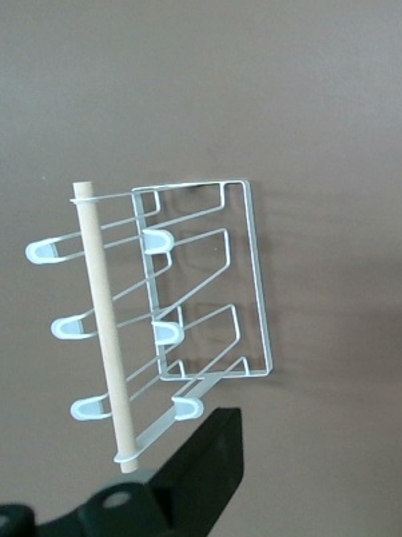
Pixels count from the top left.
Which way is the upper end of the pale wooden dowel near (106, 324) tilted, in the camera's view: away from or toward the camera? Toward.
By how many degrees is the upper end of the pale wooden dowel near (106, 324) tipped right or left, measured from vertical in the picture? 10 degrees left.
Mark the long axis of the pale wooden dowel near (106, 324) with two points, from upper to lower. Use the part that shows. (82, 181) and (132, 472)
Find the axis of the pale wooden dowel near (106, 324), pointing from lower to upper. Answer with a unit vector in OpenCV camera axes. x=-0.14, y=-0.97, z=-0.18
